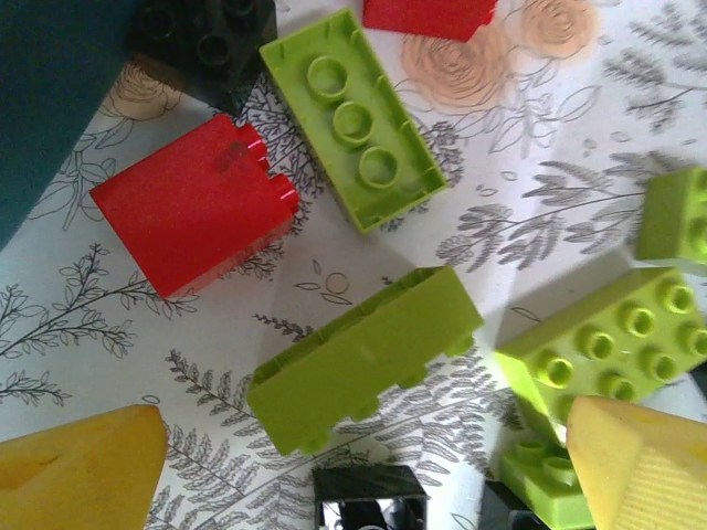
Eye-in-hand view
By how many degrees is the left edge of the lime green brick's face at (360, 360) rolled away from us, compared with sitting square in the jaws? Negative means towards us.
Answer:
-8
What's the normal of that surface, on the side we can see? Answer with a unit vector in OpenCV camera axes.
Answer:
(0.12, -0.06, -0.99)
